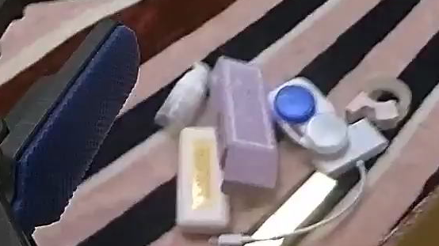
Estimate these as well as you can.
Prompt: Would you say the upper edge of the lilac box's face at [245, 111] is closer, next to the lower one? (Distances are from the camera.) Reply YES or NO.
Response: NO

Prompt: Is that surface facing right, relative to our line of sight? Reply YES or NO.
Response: YES

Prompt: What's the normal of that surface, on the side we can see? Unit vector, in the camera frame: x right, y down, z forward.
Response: x=0.31, y=-0.59, z=-0.75

